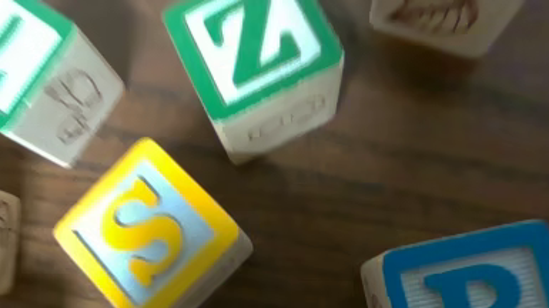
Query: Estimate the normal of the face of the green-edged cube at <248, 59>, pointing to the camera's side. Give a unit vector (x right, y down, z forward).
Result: [-0.07, -0.28, -0.96]
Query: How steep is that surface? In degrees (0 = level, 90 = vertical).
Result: 1°
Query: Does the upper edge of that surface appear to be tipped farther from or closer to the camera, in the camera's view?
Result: farther from the camera
